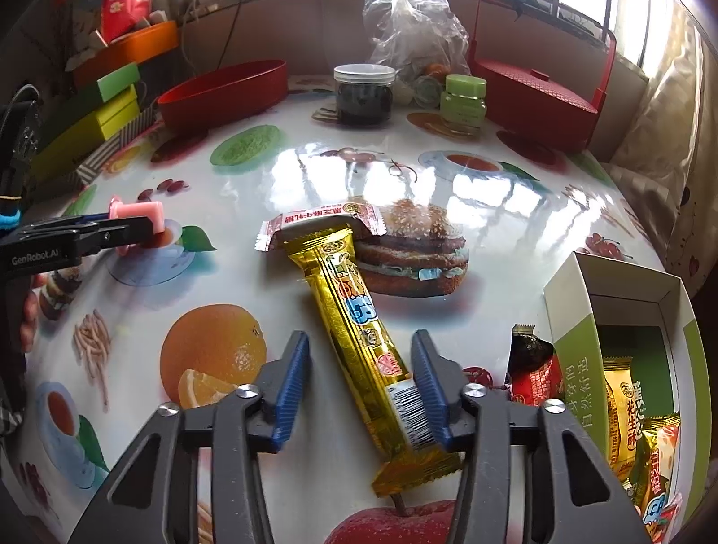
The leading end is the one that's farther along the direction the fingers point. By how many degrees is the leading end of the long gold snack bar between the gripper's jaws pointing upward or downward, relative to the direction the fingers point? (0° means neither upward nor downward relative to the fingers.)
up by 39 deg
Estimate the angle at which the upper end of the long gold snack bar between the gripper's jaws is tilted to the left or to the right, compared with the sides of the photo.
left by 24 deg
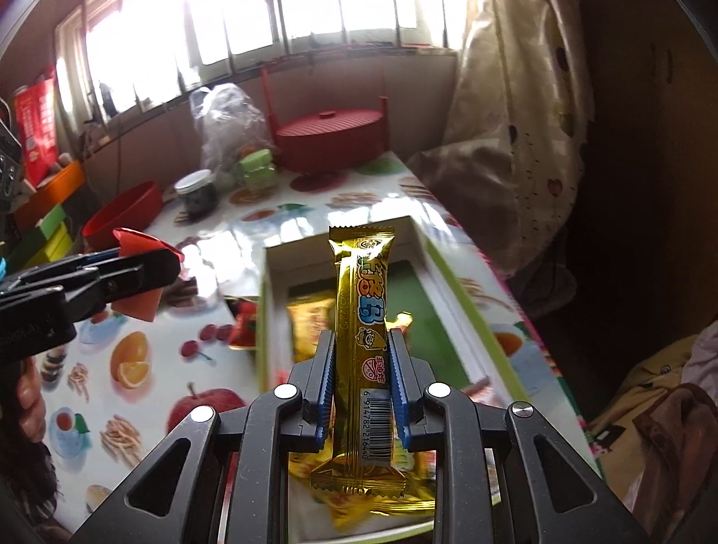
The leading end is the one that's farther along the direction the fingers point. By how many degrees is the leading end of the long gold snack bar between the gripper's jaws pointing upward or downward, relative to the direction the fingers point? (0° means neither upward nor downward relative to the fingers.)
up by 41 deg
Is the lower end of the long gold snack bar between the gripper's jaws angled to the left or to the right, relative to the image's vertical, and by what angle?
0 deg
